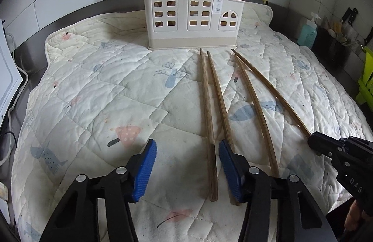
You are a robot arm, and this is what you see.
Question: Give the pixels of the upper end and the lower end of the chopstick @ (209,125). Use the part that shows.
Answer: (201,48) and (213,201)

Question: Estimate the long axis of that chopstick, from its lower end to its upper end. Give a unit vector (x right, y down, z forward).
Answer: [0.02, -0.82, 0.57]

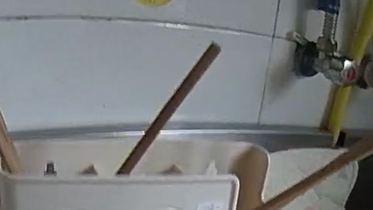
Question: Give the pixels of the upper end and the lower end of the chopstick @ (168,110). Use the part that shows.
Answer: (217,44) and (120,176)

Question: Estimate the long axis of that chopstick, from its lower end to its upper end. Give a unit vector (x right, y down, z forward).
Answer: [0.59, -0.80, -0.10]

